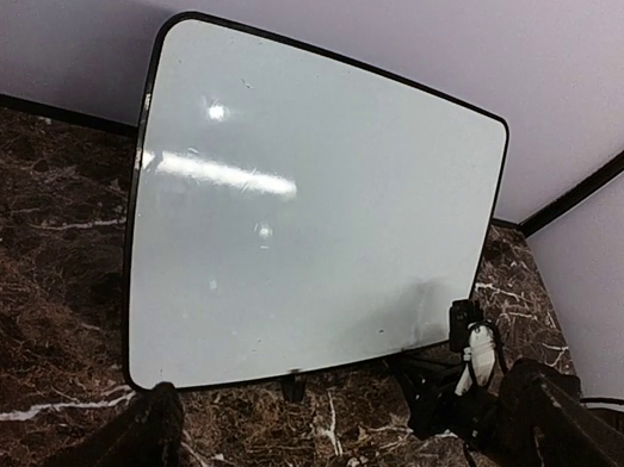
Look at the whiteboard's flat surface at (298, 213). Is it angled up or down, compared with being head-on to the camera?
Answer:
Down.
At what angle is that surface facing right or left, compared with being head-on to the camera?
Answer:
Right by 31 degrees.
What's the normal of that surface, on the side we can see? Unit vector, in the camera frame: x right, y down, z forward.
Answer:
[0.52, 0.30, -0.80]
